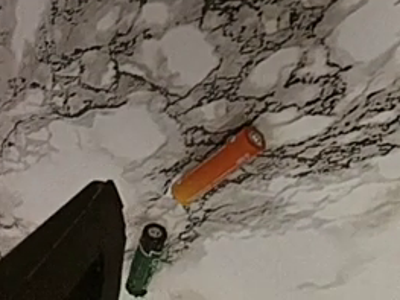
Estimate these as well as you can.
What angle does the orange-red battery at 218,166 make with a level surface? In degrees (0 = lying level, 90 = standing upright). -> 0°
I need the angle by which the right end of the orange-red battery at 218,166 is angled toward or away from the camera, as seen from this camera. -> toward the camera by 36°
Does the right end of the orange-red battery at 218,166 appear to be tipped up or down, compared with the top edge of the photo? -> up
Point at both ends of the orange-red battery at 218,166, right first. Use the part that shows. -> 260,132 and 175,199
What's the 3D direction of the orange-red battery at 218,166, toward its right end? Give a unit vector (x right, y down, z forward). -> (0.61, -0.52, -0.59)
